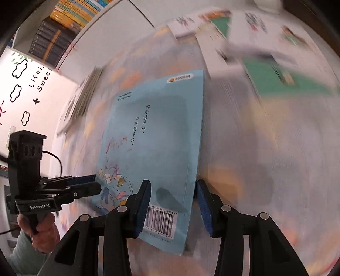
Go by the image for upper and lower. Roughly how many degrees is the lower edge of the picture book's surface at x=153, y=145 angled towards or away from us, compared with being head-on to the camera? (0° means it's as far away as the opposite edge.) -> towards by 20°
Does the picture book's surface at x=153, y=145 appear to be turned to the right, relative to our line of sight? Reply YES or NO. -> NO
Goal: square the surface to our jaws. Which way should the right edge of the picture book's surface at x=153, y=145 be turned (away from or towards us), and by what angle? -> turn it away from us by 28°
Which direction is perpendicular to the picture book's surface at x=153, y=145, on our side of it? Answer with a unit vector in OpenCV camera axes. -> x=-0.47, y=-0.33, z=-0.81
